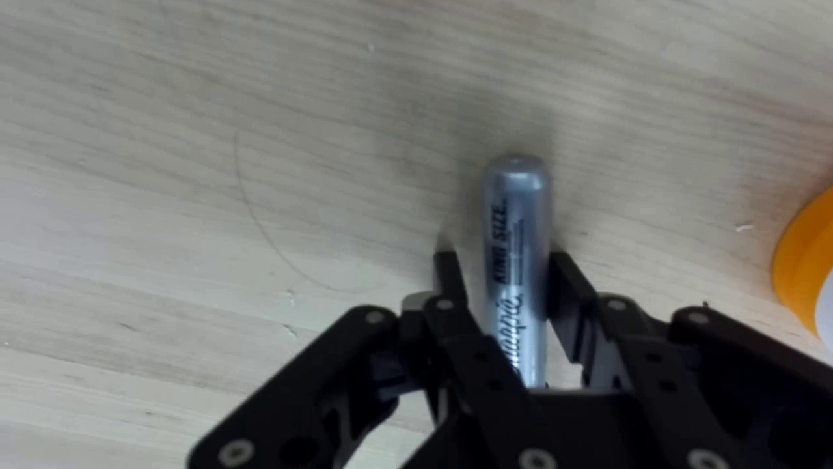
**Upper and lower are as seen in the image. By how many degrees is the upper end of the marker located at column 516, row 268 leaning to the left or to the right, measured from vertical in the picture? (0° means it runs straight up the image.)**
Left by 2°.

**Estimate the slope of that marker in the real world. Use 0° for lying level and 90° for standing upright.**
4°.

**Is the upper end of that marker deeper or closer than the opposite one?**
Closer.

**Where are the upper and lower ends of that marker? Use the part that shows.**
column 511, row 155 and column 521, row 387

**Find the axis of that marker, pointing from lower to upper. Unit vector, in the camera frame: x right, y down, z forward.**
x=-0.12, y=-0.91, z=-0.40

